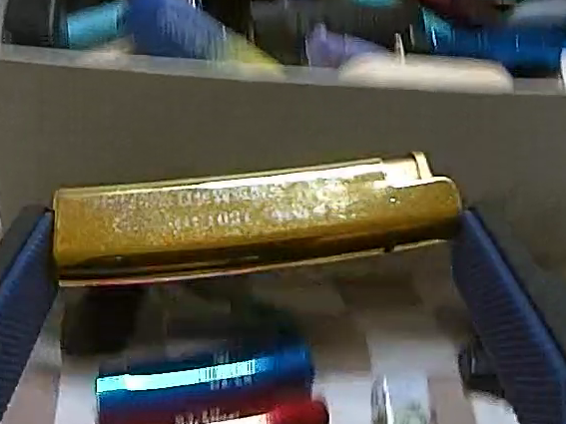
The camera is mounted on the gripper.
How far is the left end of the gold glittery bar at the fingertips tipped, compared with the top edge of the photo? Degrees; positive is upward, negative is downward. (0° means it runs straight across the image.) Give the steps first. Ends: left (50, 239); right (461, 197)
Result: -6
